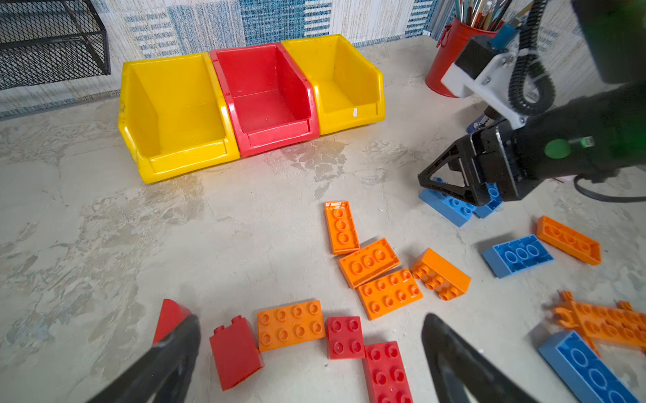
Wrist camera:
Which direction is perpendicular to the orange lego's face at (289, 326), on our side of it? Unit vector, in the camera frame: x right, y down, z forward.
x=0.09, y=-0.57, z=-0.82
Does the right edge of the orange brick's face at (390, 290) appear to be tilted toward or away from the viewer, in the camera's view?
away
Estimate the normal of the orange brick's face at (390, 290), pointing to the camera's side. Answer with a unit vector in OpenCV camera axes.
x=0.11, y=-0.51, z=-0.85
